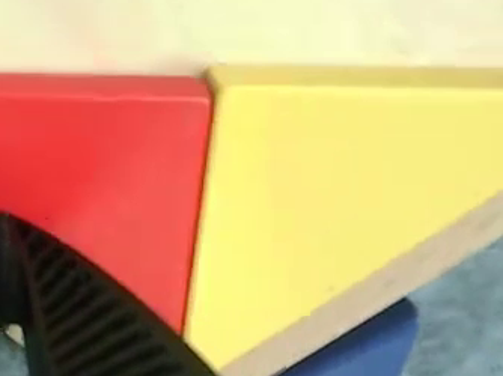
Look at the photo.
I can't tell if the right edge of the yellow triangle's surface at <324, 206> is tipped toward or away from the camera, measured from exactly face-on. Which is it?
Away.
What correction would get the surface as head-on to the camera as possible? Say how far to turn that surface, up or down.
Turn it up by 35°.
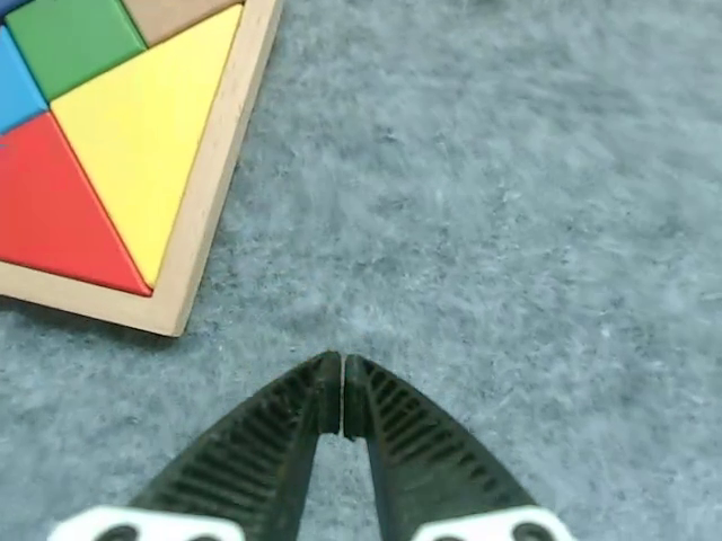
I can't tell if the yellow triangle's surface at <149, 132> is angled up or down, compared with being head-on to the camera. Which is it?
Up.
